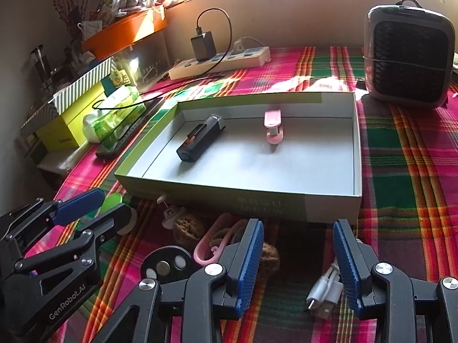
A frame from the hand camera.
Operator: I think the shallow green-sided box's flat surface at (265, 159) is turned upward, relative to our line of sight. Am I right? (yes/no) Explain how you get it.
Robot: Normal (right, down, forward): [-0.31, -0.68, -0.67]
Result: yes
